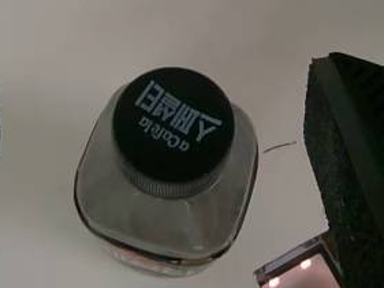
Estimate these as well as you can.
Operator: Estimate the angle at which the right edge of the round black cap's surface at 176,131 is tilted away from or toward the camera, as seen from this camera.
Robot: 3 deg away from the camera.
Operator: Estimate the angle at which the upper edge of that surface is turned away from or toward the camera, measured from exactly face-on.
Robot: 16 deg away from the camera.
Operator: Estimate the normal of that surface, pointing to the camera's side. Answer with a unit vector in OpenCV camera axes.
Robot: (0.07, -0.26, -0.96)
